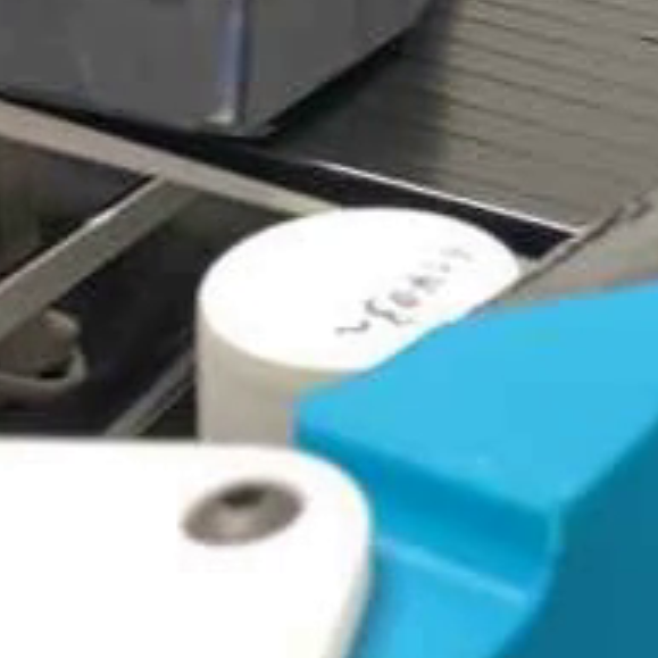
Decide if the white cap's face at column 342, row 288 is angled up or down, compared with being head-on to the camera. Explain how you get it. Normal (right, down, forward): x=-0.03, y=-0.82, z=-0.58
Result: Up
